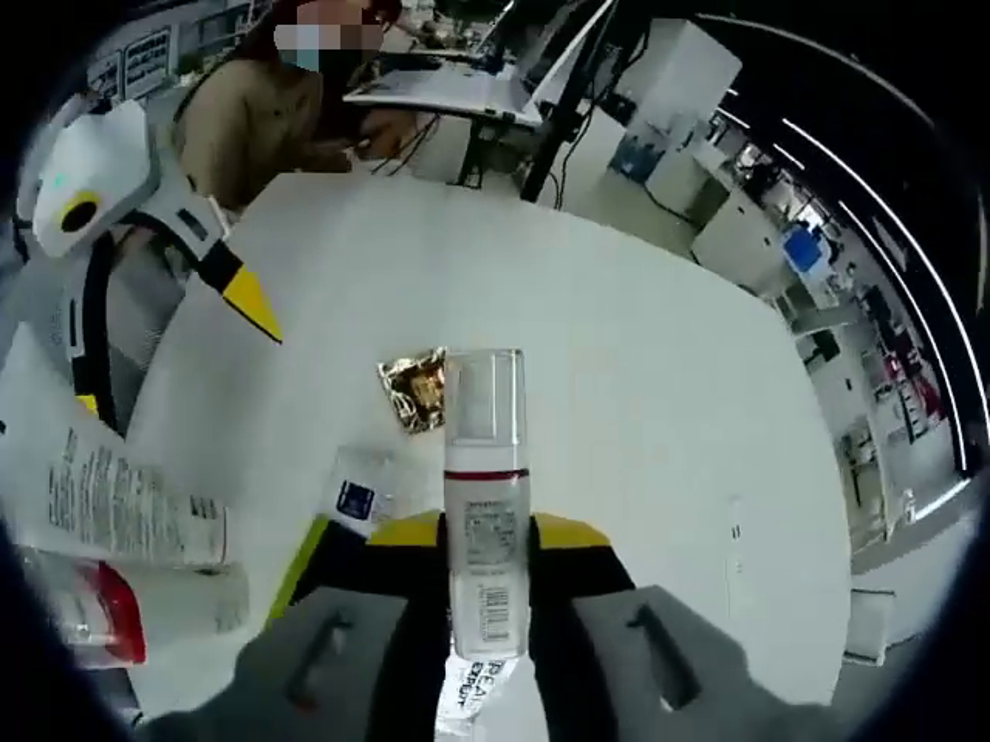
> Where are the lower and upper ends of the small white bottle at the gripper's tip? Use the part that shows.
(495, 659) and (479, 351)
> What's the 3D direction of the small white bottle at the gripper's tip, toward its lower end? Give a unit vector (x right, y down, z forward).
[0.04, 0.99, -0.14]
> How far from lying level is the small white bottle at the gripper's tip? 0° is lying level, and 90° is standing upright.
22°
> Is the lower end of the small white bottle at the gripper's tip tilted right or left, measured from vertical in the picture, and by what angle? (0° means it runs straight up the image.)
right by 3°
